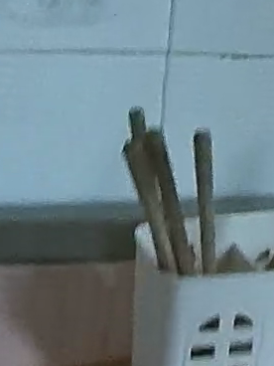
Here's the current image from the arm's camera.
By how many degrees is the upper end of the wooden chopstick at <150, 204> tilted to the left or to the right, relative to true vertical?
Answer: To the left by 14 deg
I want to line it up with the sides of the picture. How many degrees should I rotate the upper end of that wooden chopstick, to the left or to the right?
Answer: Turn it to the right by 16 deg
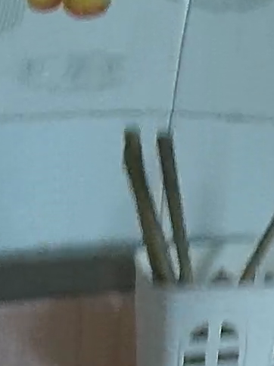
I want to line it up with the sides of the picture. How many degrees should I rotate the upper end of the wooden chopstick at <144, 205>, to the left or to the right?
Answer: Turn it to the right by 14 deg
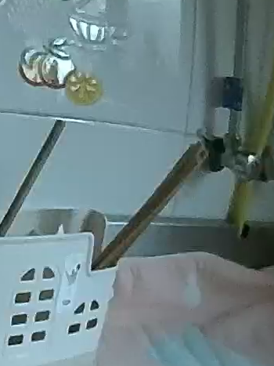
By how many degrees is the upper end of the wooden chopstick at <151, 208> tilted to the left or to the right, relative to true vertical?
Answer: To the right by 29 deg
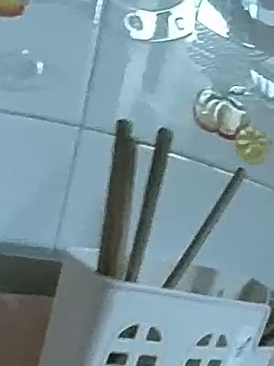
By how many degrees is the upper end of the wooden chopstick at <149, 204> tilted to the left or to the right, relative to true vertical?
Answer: To the left by 1 deg
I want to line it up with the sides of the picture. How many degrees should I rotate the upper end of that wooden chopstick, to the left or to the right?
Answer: Turn it to the left by 13 deg
